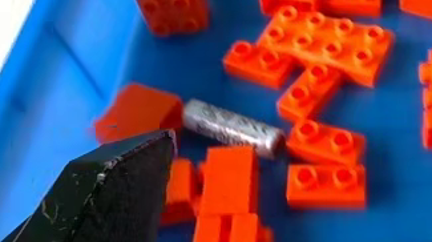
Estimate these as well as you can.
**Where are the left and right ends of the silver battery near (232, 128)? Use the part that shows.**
(182, 113) and (281, 143)

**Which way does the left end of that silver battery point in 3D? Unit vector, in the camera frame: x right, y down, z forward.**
(-0.84, -0.26, 0.48)

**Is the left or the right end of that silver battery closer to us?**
right

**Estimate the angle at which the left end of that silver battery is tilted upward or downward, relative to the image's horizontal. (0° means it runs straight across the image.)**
17° up

